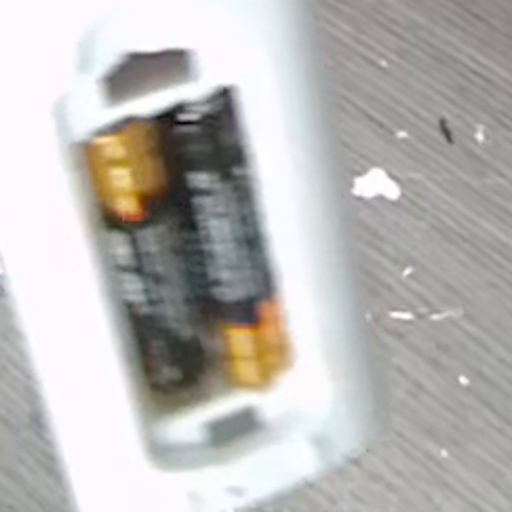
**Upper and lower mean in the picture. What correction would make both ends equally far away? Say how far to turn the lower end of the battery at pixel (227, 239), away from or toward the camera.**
turn it 35° toward the camera

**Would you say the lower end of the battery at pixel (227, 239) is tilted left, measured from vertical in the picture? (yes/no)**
no

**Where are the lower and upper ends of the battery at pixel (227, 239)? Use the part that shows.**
(259, 387) and (197, 98)

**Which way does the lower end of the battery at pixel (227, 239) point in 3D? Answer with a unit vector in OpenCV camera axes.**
[0.19, 0.80, 0.57]

